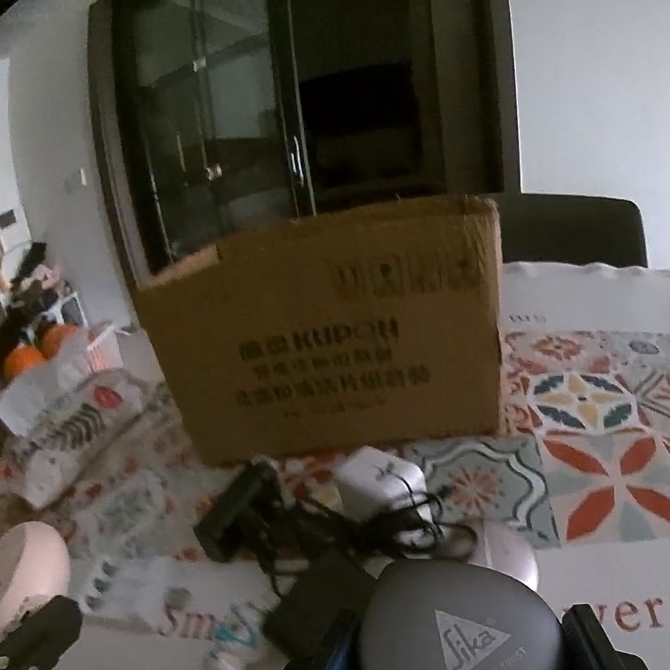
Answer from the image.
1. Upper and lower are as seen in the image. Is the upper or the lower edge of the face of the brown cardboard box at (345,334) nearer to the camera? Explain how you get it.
Normal (right, down, forward): x=-0.12, y=0.40, z=-0.91
Result: Upper
